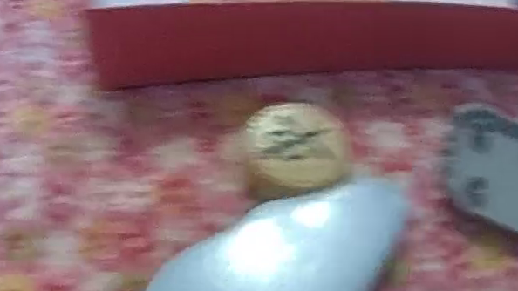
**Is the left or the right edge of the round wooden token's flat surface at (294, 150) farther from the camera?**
the right edge

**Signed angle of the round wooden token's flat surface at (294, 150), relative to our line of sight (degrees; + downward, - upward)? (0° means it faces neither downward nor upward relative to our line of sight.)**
-35

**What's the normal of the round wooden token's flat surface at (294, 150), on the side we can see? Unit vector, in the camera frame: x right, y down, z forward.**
(0.09, -0.58, -0.81)

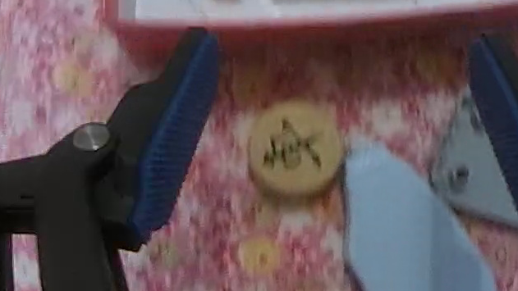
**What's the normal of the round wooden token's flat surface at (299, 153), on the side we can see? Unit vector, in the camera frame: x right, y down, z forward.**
(-0.03, -0.11, -0.99)

